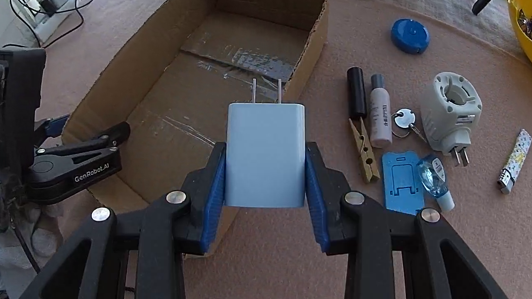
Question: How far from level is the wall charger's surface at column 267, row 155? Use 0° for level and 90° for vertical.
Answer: 10 degrees

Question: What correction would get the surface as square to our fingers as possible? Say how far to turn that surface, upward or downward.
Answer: turn it 42 degrees down

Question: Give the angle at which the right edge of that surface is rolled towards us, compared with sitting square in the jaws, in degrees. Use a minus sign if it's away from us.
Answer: 0

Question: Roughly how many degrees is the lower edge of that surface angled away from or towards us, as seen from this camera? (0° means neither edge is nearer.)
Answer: 11 degrees towards

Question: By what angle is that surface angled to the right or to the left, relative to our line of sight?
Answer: 1 degree right

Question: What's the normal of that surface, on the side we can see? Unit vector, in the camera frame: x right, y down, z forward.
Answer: (0.01, -0.21, -0.98)

